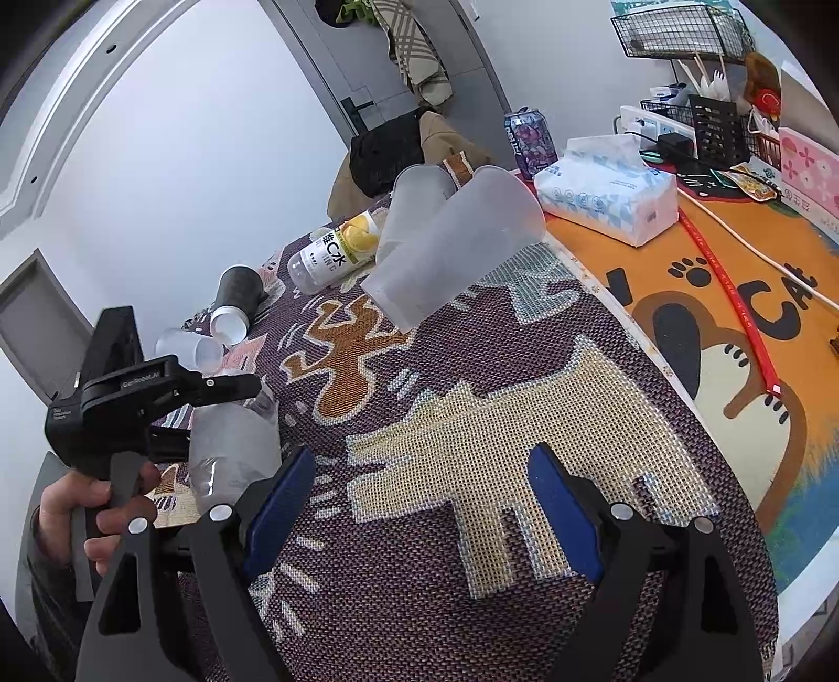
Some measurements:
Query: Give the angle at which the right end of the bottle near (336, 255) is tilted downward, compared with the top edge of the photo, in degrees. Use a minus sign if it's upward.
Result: -33
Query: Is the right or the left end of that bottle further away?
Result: the left end
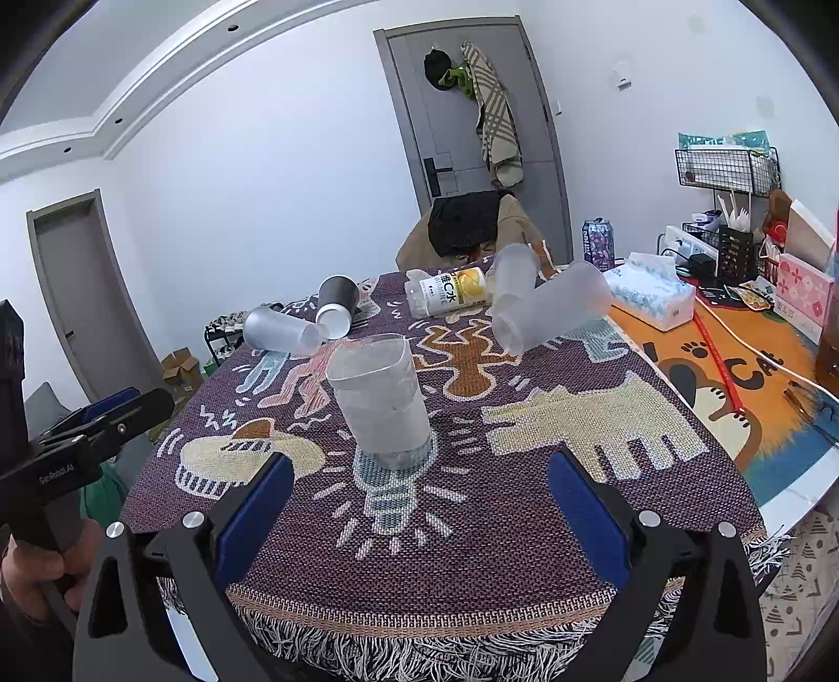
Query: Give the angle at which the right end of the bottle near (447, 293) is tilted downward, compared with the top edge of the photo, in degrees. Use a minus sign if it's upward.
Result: -14
